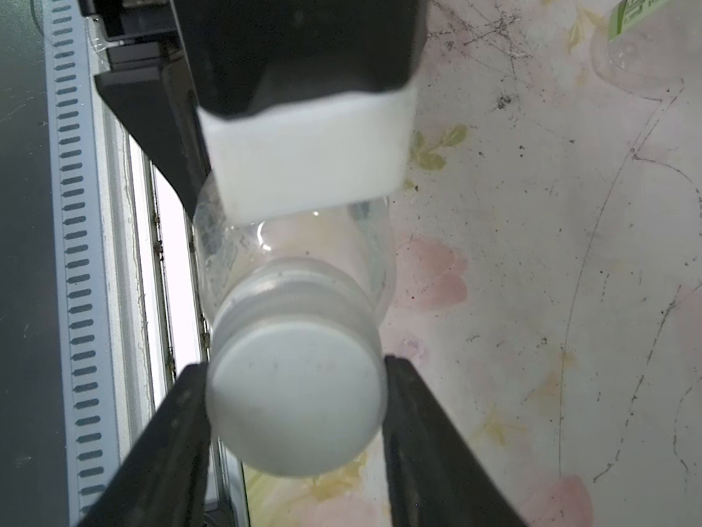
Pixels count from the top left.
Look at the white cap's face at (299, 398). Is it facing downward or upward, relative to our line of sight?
Down.
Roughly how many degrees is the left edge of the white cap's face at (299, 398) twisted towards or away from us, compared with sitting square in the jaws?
0°.
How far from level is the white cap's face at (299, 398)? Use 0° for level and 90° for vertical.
27°.
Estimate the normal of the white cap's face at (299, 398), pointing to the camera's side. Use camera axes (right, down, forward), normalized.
[0.12, 0.49, -0.86]
